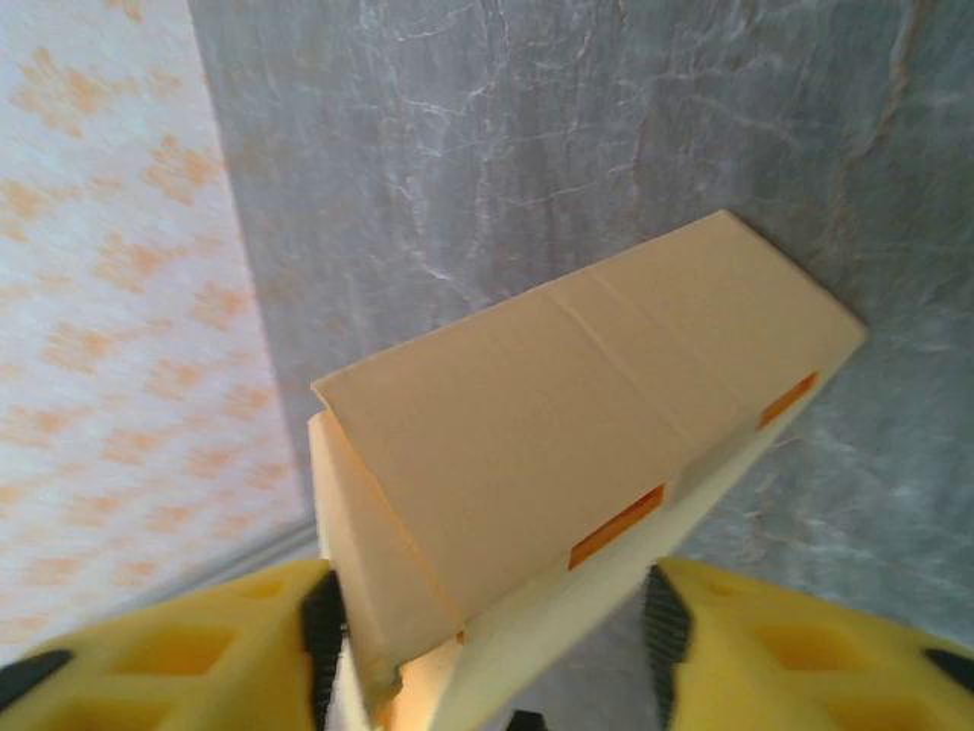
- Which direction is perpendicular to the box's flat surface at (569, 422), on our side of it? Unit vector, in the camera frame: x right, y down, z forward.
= (0.12, -0.58, -0.81)
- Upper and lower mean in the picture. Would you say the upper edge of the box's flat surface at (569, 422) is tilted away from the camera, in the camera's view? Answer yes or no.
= Yes
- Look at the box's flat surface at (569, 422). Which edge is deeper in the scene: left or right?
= The right edge
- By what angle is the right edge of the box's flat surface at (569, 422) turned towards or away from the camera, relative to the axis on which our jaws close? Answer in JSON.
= {"direction": "away", "degrees": 7}
